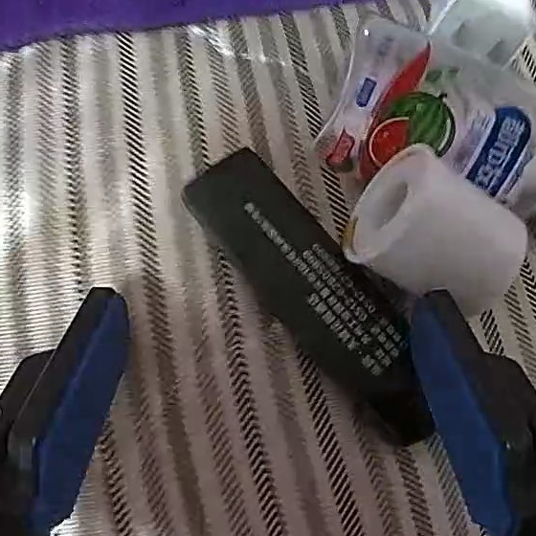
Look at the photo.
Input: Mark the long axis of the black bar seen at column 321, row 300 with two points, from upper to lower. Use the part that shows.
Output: column 213, row 162 and column 432, row 435
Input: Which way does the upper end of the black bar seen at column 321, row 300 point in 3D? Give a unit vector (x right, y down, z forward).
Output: [-0.60, -0.78, 0.16]
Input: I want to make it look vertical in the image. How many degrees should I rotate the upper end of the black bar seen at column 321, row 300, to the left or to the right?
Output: Turn it 39° right
